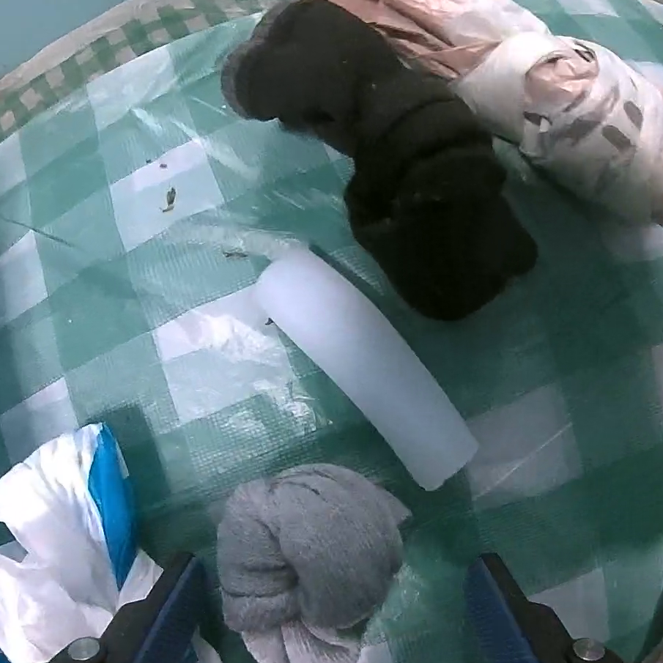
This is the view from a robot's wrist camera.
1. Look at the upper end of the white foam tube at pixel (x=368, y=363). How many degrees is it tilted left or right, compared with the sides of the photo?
40° left
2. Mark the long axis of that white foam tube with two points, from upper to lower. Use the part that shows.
(x=277, y=257) and (x=456, y=471)
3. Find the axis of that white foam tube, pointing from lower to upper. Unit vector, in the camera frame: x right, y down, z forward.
[-0.63, -0.75, 0.21]
